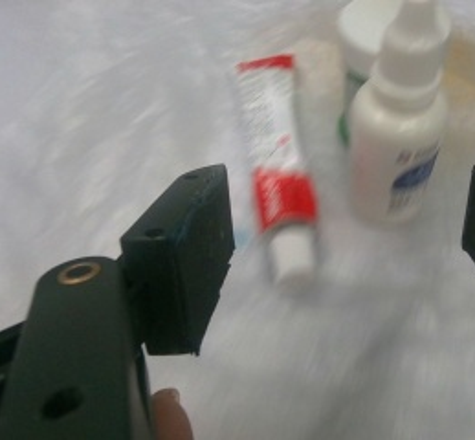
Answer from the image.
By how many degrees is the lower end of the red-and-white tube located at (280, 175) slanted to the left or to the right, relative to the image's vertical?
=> 10 deg right
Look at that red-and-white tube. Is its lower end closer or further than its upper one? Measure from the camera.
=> Closer
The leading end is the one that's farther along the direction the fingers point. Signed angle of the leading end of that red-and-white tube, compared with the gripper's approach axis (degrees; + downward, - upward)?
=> -37
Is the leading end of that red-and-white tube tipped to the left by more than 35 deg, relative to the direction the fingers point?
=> No
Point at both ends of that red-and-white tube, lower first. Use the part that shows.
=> (299, 285) and (261, 57)
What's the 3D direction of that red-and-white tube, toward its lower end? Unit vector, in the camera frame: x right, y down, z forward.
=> [0.06, 0.80, -0.60]
